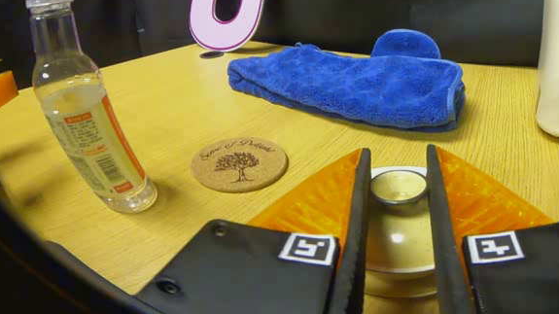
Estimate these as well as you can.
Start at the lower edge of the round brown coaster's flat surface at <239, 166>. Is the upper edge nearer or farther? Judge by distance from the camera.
Farther
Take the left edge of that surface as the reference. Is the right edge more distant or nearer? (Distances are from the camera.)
Nearer
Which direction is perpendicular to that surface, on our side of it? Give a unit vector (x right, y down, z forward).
(-0.17, -0.78, -0.60)
